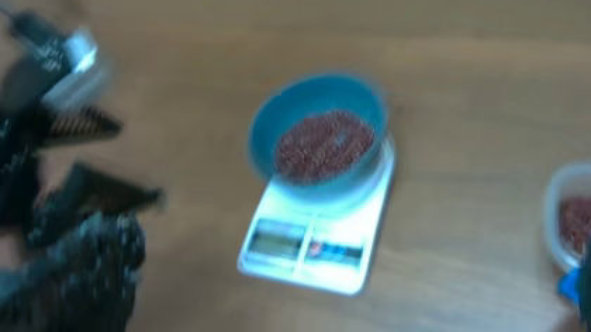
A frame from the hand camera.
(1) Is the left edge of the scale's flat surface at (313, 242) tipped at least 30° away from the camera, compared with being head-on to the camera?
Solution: nope
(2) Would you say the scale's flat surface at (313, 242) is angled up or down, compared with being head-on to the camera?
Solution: up
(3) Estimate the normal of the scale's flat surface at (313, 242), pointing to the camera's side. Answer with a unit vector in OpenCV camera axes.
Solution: [-0.35, -0.47, -0.81]
